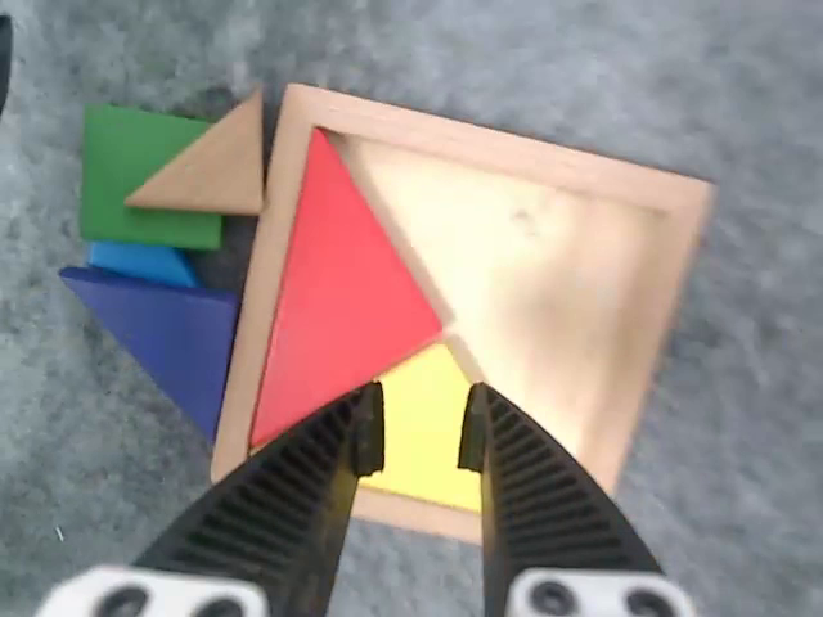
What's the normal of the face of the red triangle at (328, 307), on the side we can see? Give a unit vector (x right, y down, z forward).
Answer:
(-0.01, 0.15, -0.99)
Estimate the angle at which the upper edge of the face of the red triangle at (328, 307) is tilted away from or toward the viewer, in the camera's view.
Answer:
9 degrees toward the viewer.
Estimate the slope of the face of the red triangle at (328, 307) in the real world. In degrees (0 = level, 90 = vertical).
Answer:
3 degrees.
